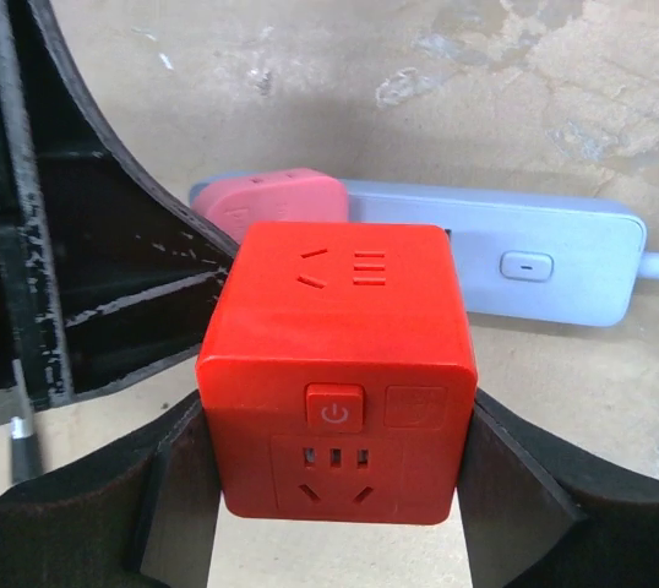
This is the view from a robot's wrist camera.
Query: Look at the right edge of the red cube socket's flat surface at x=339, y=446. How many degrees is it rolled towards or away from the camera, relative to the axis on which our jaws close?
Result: towards the camera by 2°
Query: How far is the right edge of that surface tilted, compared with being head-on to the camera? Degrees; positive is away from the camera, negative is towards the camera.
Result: -4
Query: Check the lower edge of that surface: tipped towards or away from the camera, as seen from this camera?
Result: away from the camera
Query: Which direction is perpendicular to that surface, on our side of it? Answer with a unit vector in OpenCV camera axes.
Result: x=-0.06, y=0.53, z=-0.85
